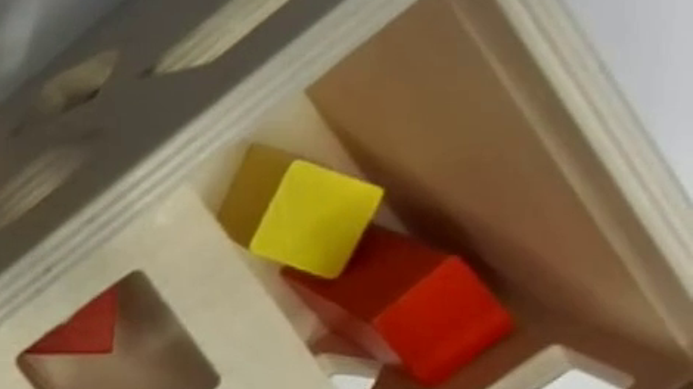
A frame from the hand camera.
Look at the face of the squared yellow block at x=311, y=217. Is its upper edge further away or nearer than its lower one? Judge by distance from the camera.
nearer

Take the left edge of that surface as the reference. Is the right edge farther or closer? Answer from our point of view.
farther

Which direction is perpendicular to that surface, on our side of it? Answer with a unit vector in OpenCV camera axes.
[0.43, 0.27, -0.86]

